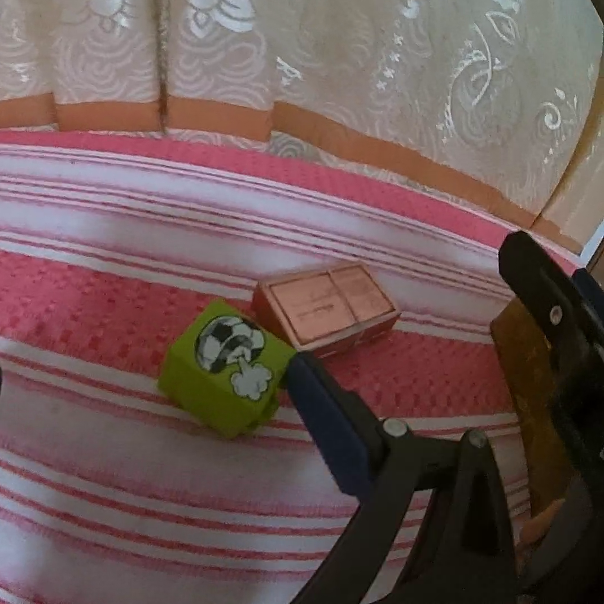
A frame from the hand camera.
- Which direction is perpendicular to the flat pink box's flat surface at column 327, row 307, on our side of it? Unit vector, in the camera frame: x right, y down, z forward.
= (0.35, -0.61, -0.71)
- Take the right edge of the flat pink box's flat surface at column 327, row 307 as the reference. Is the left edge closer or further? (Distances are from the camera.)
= closer
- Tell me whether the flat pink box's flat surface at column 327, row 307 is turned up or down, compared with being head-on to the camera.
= up
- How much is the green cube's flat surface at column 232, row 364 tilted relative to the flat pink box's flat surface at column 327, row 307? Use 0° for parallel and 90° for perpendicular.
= 6 deg
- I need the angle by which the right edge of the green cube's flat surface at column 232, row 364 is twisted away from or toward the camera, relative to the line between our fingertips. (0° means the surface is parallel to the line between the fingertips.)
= 0 deg
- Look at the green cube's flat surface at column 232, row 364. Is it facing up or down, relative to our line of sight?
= up
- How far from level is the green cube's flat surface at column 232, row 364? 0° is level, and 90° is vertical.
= 5 deg
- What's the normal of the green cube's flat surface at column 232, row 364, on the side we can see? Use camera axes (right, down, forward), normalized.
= (0.38, -0.53, -0.76)
